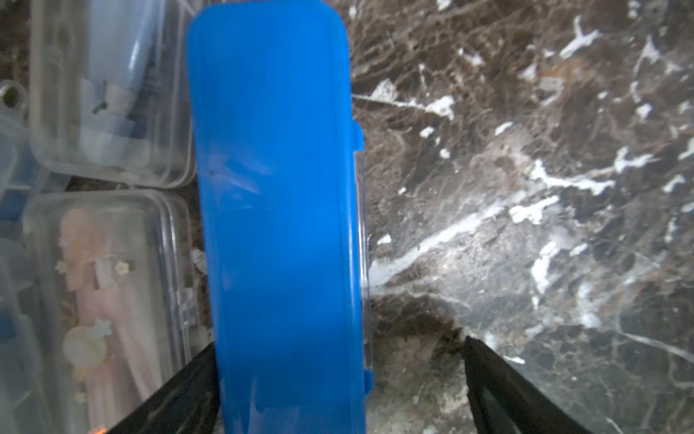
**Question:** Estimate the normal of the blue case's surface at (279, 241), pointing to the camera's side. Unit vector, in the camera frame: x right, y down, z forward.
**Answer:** x=0.03, y=0.08, z=-1.00

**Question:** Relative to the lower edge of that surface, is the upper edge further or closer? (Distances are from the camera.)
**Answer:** closer

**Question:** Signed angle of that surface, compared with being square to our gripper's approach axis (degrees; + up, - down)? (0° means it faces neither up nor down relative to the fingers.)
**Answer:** 22

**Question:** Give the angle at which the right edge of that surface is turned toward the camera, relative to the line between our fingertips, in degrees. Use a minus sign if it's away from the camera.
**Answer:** -1

